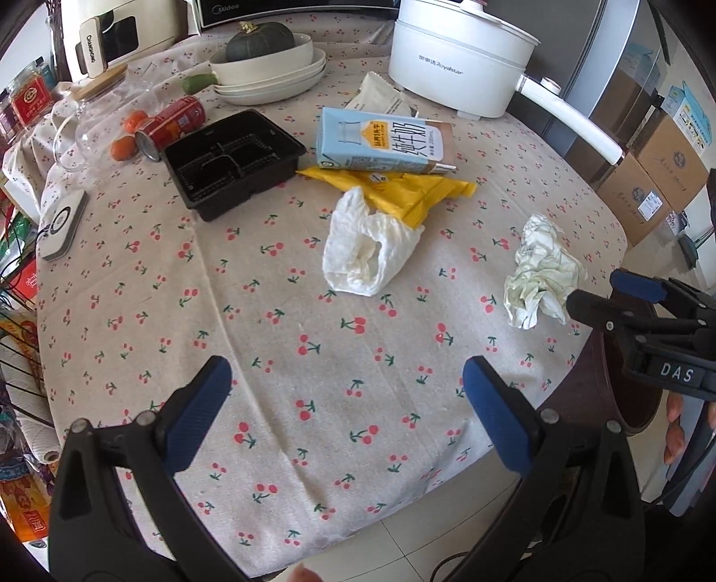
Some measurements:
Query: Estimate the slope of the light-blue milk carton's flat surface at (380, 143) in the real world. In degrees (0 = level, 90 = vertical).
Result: 29 degrees.
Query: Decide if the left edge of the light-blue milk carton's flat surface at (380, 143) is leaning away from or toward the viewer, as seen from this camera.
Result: Toward.
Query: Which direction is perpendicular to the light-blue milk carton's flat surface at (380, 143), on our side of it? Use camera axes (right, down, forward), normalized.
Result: (0.21, 0.07, -0.97)
